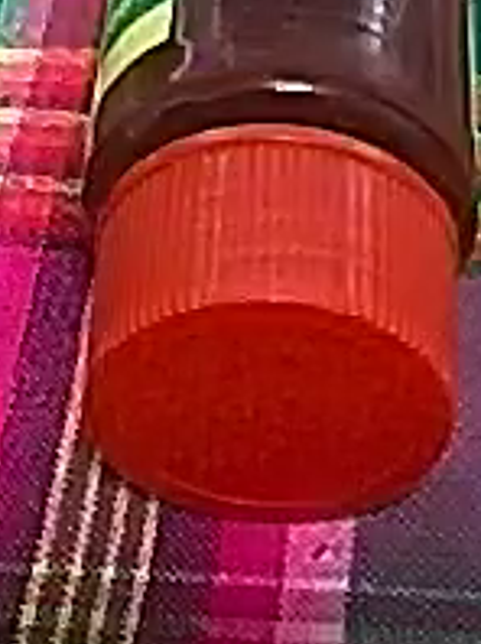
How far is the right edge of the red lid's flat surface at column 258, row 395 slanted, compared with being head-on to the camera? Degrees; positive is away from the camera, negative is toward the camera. -3
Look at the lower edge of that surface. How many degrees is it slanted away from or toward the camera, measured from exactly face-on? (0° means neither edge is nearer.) 47 degrees away from the camera.
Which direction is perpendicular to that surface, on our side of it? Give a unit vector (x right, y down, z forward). x=-0.04, y=0.70, z=-0.71
